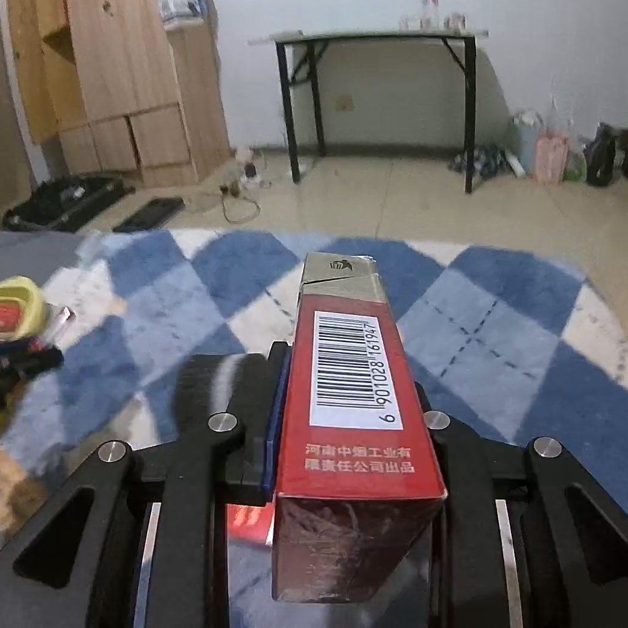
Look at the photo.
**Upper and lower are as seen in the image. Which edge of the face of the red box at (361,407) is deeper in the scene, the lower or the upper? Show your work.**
Normal (right, down, forward): [0.04, -0.87, -0.49]
Result: Upper.

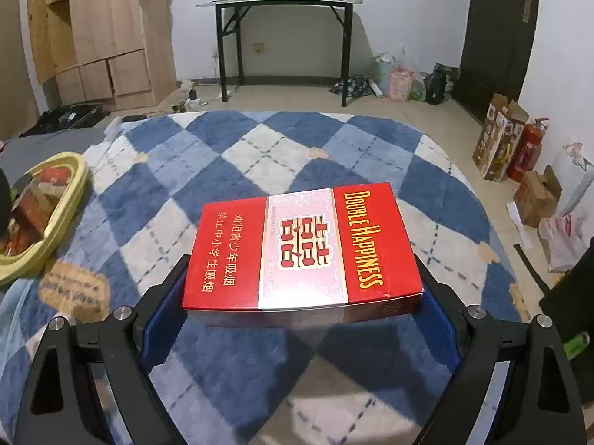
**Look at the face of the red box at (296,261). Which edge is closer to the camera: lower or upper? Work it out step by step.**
Normal (right, down, forward): [-0.13, -0.61, -0.78]
Result: Lower.

